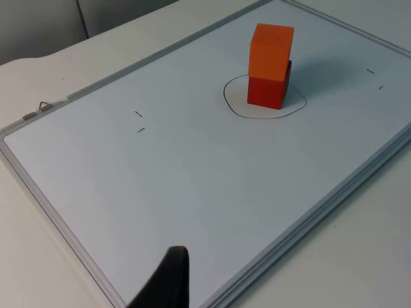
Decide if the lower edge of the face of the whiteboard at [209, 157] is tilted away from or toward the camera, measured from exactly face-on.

Toward

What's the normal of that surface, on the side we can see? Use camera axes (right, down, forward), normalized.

[-0.04, -0.67, -0.74]

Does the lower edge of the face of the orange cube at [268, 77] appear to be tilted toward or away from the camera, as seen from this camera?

Away

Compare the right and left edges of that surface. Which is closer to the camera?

Right

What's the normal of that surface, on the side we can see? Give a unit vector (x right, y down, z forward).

[-0.30, 0.73, -0.61]

